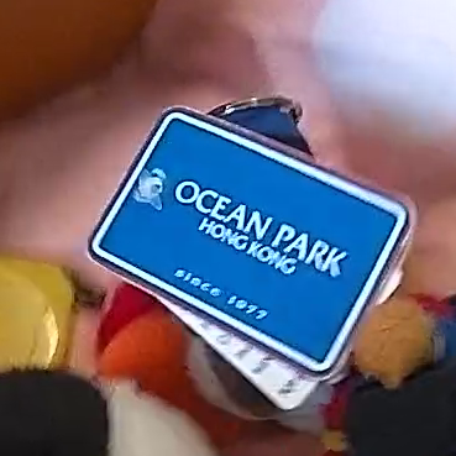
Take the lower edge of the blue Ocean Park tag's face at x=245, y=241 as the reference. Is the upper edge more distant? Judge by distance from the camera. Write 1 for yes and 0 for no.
1
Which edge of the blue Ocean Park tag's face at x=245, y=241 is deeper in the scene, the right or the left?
left
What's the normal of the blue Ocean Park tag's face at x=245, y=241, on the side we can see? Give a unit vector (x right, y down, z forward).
[-0.33, -0.29, -0.90]
